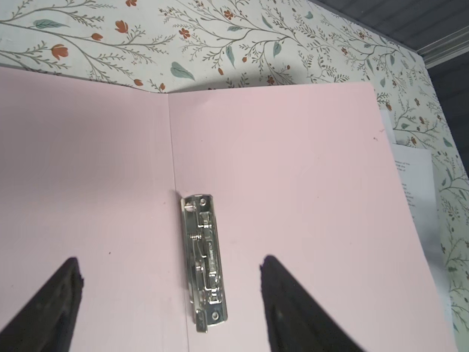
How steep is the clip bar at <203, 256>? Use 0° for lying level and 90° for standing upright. 0°.
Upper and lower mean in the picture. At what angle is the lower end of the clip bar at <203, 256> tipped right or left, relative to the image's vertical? Right by 7°.
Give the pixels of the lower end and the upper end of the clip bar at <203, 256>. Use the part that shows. <212, 331> and <195, 194>
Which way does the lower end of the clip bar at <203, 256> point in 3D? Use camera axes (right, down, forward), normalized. (0.16, 0.98, -0.11)
